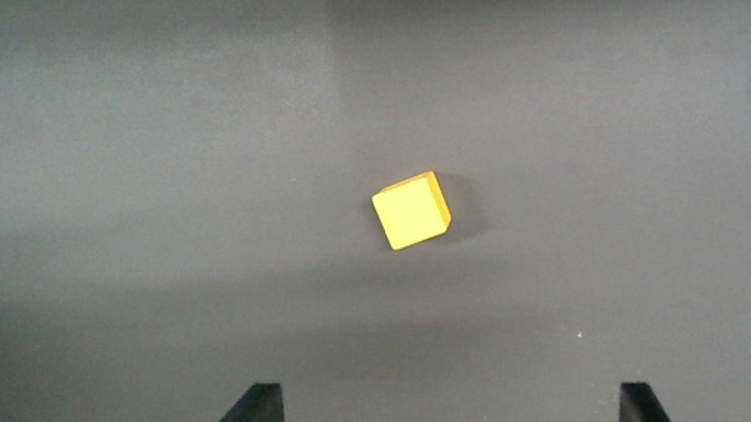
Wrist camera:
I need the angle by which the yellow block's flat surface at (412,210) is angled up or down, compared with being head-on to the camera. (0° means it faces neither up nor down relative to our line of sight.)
8° down
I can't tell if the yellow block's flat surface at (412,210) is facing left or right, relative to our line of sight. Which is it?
Left
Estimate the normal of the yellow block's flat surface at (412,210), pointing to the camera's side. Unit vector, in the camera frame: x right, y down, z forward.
[-0.21, 0.14, -0.97]
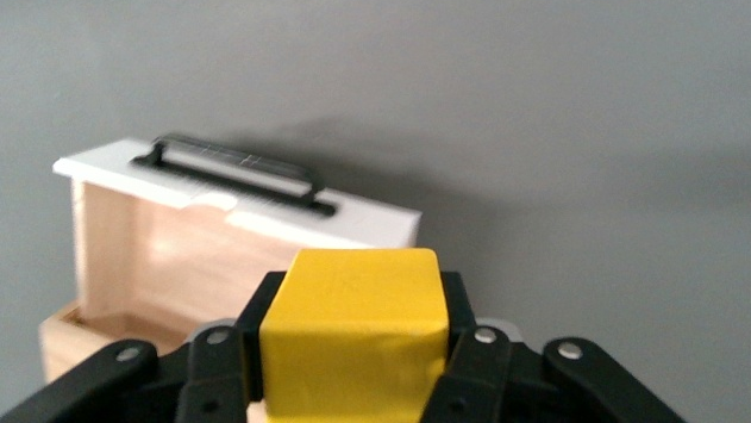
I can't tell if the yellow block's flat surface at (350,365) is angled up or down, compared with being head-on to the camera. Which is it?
Down
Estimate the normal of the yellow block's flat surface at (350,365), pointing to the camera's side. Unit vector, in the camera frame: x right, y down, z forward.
[0.01, 0.36, -0.93]
